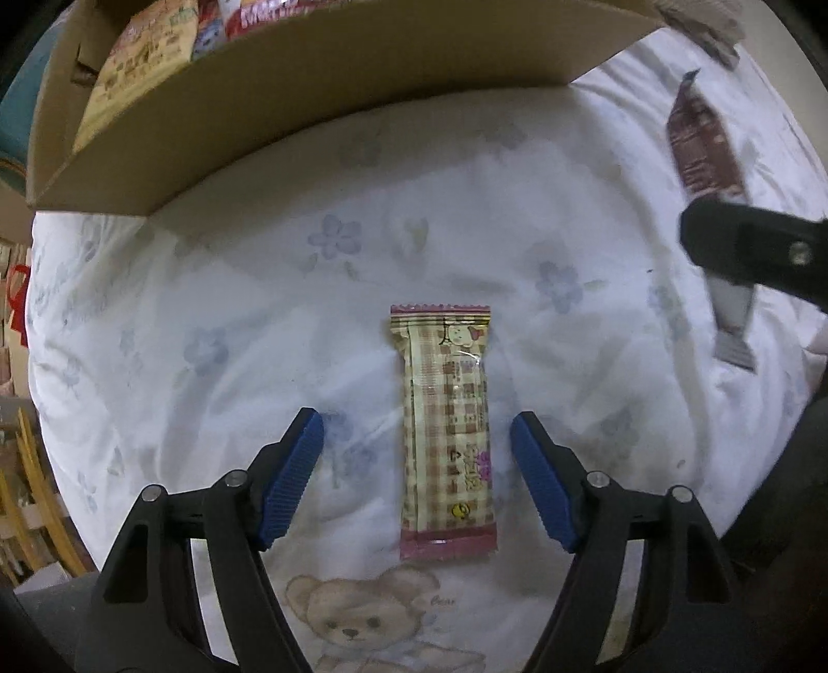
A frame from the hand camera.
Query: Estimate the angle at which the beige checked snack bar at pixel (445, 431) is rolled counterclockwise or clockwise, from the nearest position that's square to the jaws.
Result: CCW by 2°
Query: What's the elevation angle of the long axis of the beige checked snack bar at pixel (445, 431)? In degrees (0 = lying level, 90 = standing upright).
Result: 1°
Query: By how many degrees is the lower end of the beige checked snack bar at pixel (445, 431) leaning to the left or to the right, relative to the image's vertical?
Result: Right by 1°
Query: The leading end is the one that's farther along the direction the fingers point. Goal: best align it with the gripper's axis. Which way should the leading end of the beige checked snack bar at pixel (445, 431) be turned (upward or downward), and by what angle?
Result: Turn it down by 65°
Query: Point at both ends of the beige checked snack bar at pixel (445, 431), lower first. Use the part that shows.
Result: (446, 558) and (441, 303)
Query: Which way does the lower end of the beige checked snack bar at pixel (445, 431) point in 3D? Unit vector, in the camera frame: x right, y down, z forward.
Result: x=0.02, y=0.99, z=-0.15
